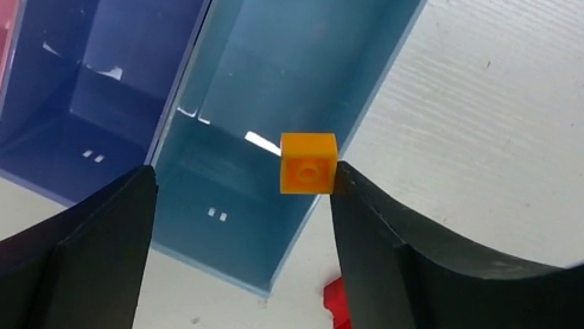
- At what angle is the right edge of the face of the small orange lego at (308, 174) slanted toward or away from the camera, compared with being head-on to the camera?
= toward the camera by 7 degrees
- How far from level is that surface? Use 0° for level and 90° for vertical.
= 4 degrees
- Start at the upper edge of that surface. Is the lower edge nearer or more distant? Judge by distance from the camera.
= more distant
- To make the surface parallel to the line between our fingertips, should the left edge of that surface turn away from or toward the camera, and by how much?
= turn it toward the camera by 12 degrees
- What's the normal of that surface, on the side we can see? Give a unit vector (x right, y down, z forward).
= (-0.14, 0.41, -0.90)
